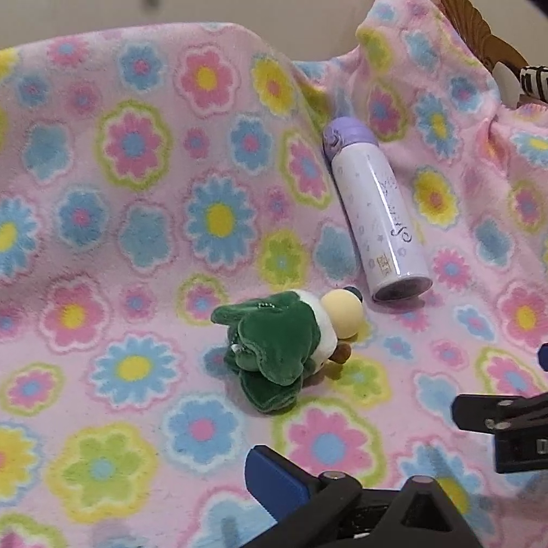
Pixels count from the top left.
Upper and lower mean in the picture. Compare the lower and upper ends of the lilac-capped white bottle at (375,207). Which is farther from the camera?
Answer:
upper
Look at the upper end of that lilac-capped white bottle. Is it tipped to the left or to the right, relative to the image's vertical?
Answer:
left
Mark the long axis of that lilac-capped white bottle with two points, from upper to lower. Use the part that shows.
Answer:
(336,118) and (405,299)
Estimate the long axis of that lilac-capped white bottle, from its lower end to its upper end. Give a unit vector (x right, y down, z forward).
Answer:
x=-0.18, y=-0.90, z=0.41
